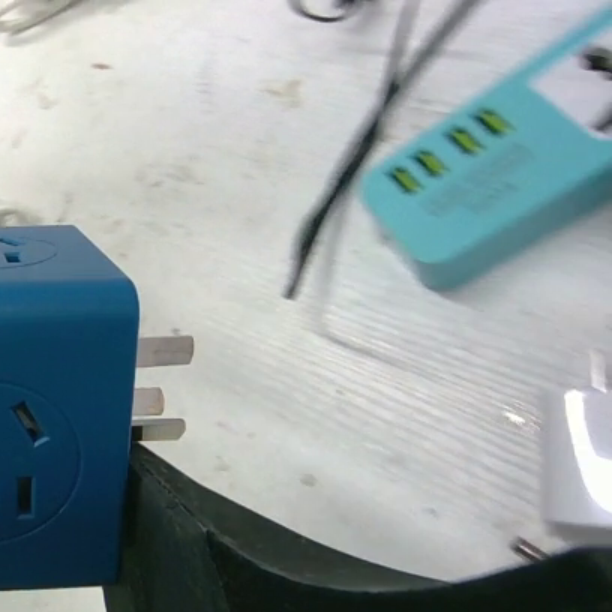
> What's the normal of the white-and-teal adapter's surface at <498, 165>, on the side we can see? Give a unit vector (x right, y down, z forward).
(-0.28, -0.30, -0.91)
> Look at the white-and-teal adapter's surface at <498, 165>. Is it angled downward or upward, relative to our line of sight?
up
